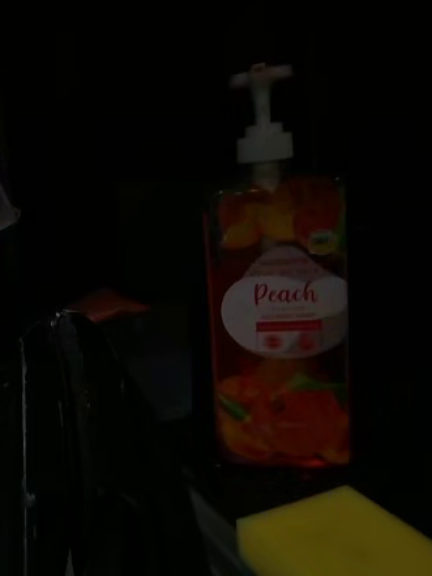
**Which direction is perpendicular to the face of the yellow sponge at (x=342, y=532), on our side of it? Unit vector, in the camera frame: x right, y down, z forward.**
[-0.08, -0.94, -0.32]

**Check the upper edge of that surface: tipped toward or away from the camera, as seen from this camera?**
away

